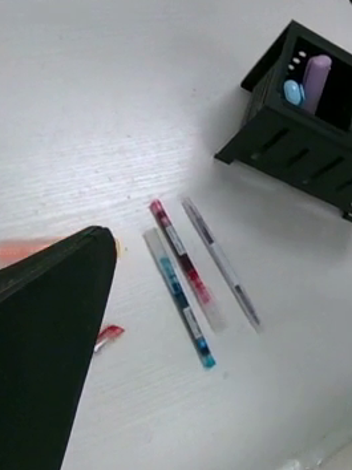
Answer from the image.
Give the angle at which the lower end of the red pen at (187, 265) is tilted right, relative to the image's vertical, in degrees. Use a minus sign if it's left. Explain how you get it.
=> Ends: lower (221, 330); upper (153, 201)
Result: 28
